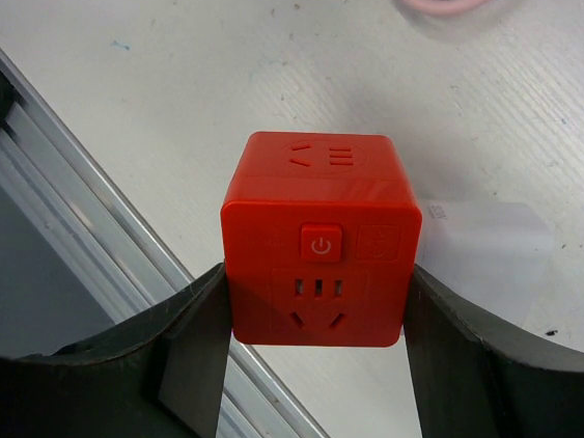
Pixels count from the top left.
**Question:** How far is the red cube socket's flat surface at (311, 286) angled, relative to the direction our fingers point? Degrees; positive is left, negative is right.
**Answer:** -1

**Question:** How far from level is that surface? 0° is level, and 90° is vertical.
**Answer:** 26°

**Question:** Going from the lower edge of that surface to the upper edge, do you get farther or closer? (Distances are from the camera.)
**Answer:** closer

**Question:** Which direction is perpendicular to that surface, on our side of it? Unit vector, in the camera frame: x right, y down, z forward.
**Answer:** x=-0.05, y=0.51, z=-0.86

